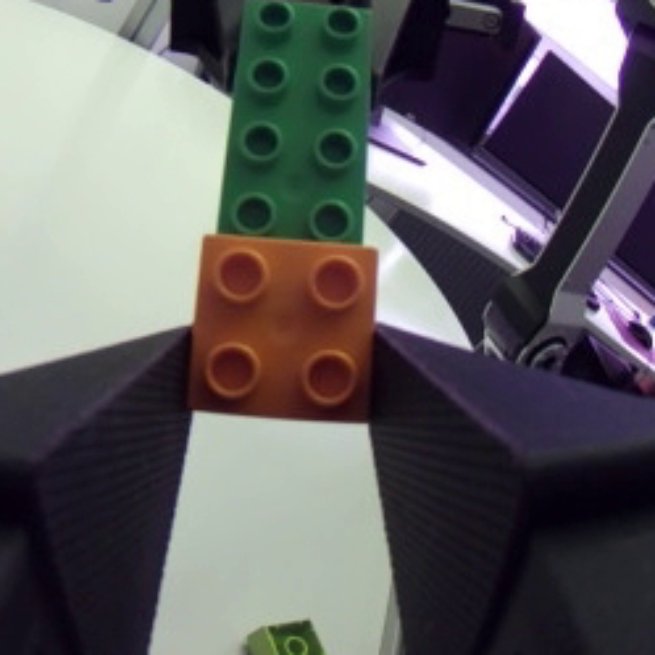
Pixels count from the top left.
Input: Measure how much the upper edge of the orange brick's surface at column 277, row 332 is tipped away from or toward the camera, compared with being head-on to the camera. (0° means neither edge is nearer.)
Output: toward the camera by 4 degrees
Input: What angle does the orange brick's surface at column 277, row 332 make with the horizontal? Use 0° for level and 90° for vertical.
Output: 62 degrees
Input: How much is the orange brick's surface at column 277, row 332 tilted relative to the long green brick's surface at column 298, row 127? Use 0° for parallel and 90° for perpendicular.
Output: 7 degrees
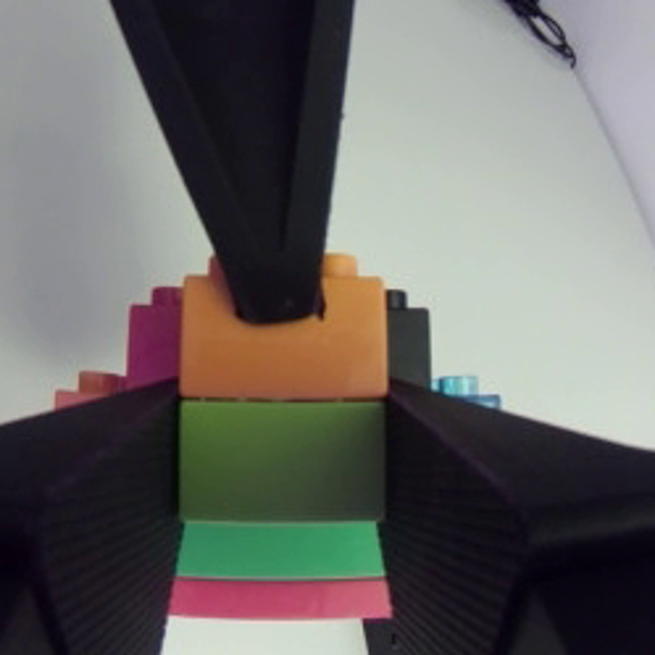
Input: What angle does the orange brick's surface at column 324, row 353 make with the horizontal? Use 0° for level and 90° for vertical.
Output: 35 degrees
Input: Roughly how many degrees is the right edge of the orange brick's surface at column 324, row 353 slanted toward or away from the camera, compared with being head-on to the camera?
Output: away from the camera by 3 degrees
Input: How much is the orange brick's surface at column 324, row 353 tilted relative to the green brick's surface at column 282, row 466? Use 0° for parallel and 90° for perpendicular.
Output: 9 degrees
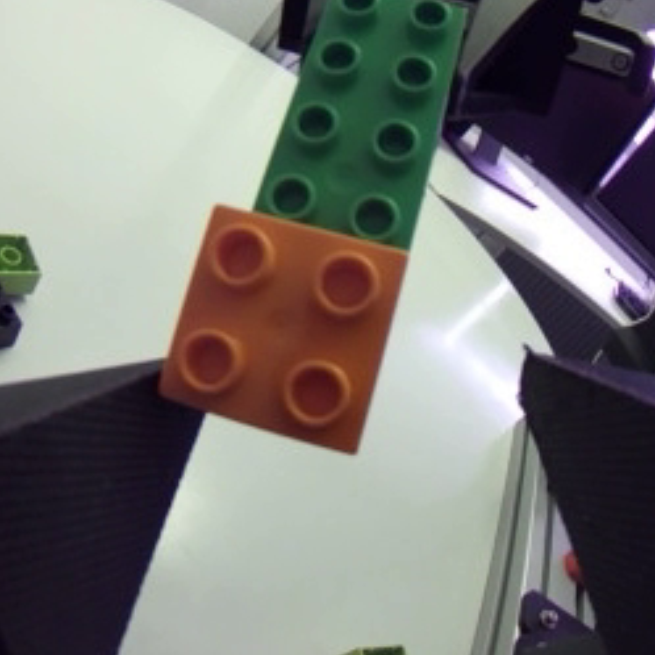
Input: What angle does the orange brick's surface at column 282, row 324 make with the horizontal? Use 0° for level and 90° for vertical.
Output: 64 degrees
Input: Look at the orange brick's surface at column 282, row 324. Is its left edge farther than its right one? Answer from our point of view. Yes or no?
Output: yes
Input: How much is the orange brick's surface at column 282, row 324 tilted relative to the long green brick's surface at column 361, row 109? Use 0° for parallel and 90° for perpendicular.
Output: 6 degrees
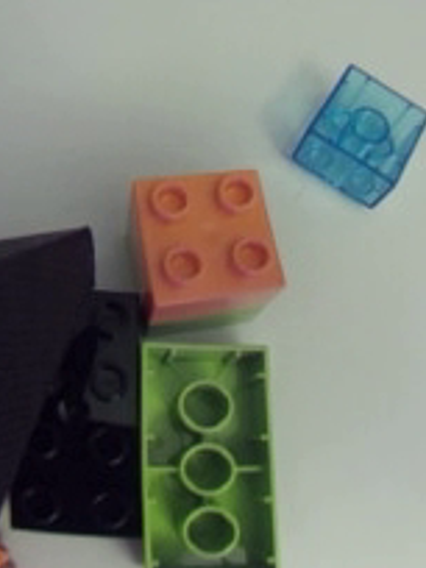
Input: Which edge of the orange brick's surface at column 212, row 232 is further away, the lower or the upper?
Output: the upper edge
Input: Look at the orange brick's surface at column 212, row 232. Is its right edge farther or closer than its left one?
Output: farther
